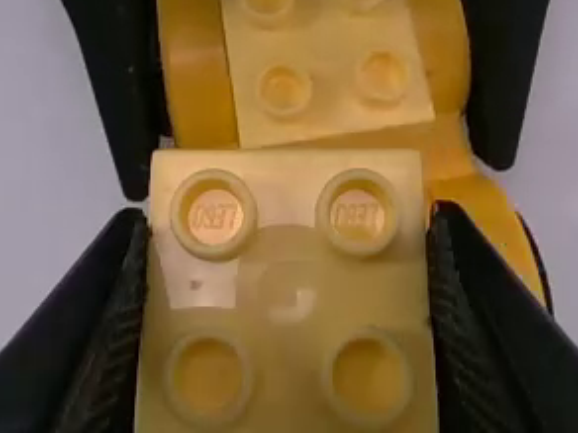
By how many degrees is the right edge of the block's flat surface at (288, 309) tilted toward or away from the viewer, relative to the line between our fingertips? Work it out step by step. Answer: Normal (right, down, forward): [0.00, -0.06, -1.00]
Line between the fingertips: [1.00, -0.01, -0.01]
Result: 0°.
